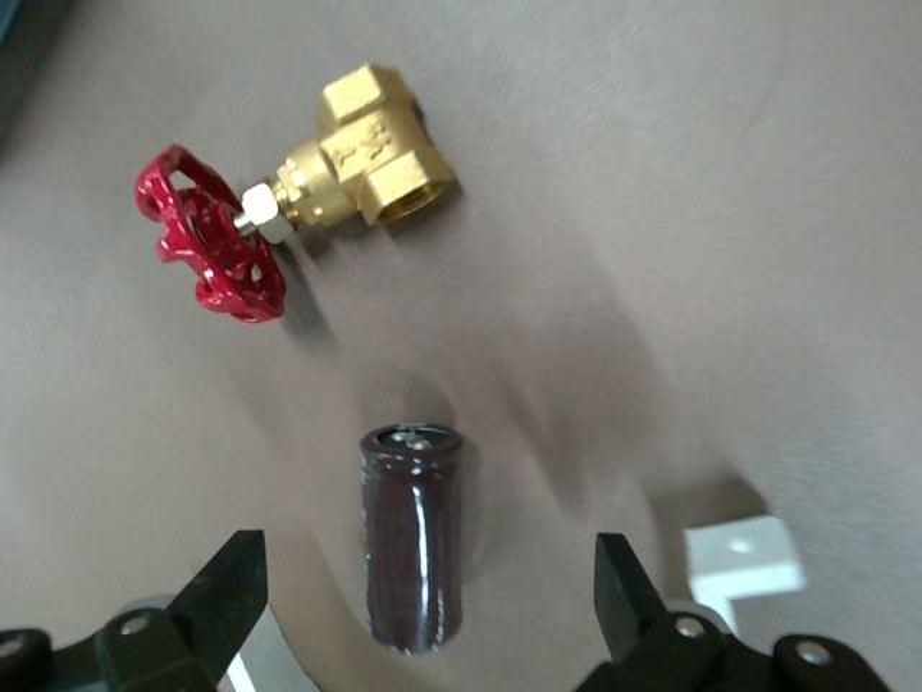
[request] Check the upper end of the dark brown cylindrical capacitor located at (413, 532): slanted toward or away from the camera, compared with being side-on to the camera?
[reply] Toward.
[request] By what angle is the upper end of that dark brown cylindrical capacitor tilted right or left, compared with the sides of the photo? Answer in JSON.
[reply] {"direction": "left", "degrees": 1}
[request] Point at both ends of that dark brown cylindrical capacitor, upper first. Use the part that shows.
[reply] (411, 424) and (415, 652)
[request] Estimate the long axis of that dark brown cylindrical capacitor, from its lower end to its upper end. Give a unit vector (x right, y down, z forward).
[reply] x=-0.01, y=-1.00, z=-0.09
